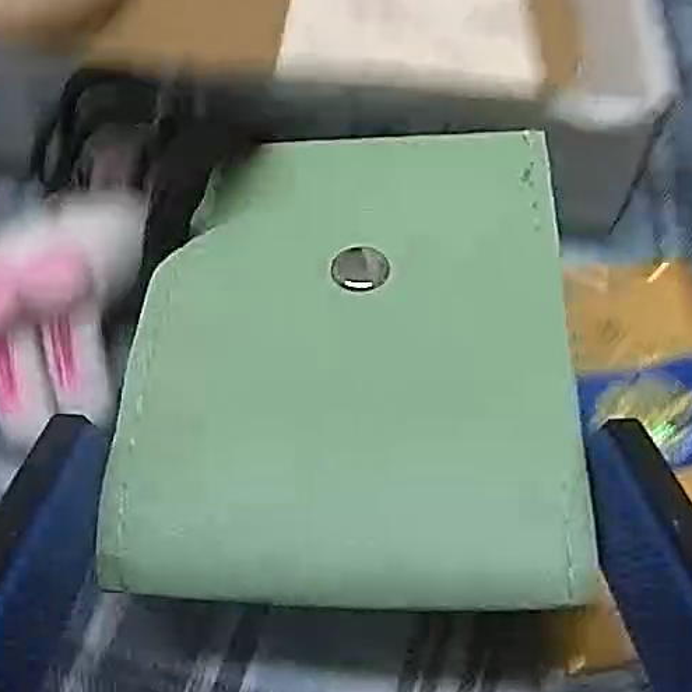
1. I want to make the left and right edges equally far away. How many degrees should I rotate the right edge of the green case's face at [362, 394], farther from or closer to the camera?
Turn it farther from the camera by 7°.
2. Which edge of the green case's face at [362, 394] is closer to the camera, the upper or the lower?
The lower edge.
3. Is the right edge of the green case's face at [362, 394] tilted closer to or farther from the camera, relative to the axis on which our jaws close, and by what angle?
Closer to the camera by 7°.
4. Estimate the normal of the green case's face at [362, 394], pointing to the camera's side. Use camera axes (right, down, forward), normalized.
(-0.11, -0.65, -0.76)
